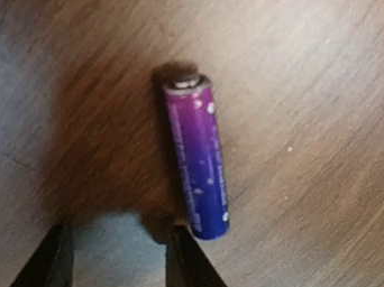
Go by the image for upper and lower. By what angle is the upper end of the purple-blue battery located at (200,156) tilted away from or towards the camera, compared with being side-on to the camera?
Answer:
towards by 32°
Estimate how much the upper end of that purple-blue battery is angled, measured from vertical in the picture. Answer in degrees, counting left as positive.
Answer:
9
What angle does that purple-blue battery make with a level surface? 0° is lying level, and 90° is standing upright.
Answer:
2°
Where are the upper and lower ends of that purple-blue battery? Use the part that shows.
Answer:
(185,74) and (212,239)
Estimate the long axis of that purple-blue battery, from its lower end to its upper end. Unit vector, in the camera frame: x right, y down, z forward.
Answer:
(-0.16, -0.86, -0.48)
